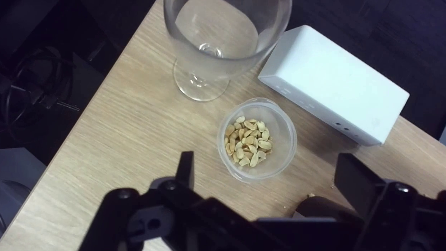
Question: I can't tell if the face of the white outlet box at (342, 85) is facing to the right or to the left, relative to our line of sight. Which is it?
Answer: Right.

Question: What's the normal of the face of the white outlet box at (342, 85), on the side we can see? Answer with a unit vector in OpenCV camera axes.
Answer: x=0.17, y=-0.02, z=-0.99

